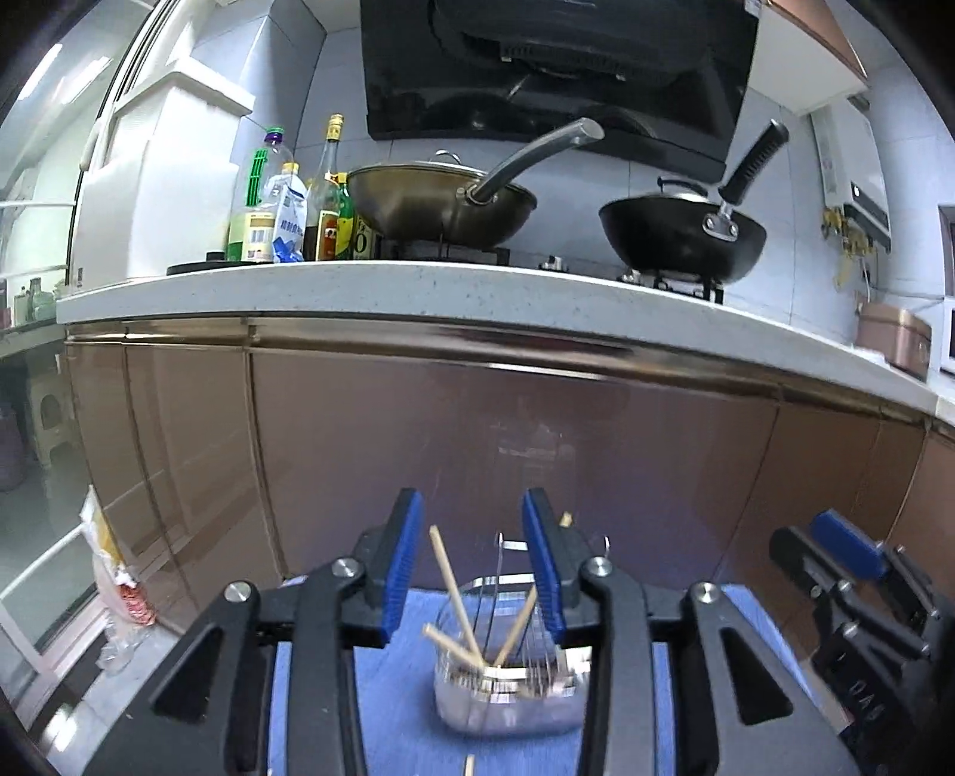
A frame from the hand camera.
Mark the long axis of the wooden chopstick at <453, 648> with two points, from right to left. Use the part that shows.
<484, 669> and <423, 626>
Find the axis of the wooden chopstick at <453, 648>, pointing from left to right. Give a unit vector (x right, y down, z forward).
[0.57, 0.79, 0.23]
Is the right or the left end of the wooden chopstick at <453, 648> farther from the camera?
right
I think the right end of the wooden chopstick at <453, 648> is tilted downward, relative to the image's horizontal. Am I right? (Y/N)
Y
